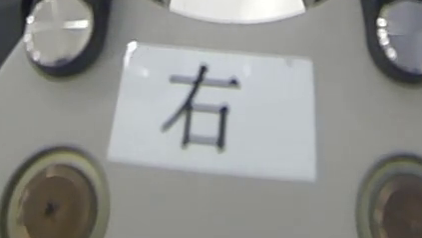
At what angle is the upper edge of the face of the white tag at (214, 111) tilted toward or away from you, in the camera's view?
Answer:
5 degrees away from me
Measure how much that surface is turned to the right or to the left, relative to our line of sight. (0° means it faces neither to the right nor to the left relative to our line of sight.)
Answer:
1 degree to the right
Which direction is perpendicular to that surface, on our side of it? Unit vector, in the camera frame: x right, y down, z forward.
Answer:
(0.01, -0.07, -1.00)
